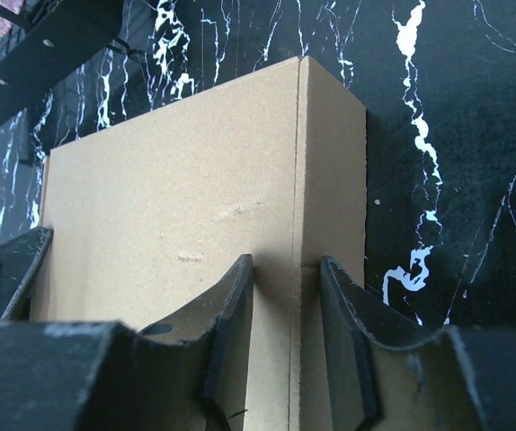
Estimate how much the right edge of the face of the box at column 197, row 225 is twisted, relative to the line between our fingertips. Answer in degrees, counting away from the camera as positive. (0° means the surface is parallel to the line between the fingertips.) -34
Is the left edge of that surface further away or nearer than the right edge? Further away
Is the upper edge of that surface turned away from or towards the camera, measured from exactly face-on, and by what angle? Away by 8°
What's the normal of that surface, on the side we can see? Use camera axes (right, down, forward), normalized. (-0.64, -0.11, -0.76)
